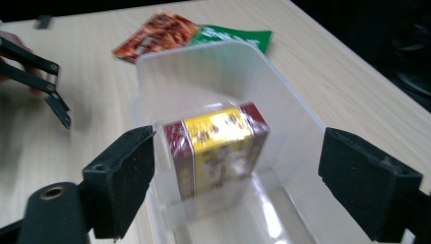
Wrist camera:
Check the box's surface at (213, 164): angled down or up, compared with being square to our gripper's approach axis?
Down
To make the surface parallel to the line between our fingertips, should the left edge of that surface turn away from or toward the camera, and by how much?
Turn it away from the camera by 21 deg
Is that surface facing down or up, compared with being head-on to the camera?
Down
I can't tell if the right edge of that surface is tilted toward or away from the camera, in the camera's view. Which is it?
Away
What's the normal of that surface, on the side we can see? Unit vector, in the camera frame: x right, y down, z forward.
(0.36, 0.72, -0.59)
